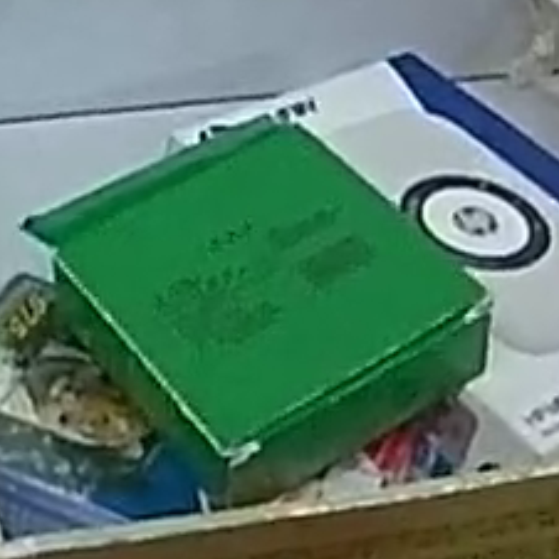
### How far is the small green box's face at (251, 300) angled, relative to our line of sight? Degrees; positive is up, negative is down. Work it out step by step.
Normal (right, down, forward): x=-0.05, y=-0.69, z=-0.72
Result: 43

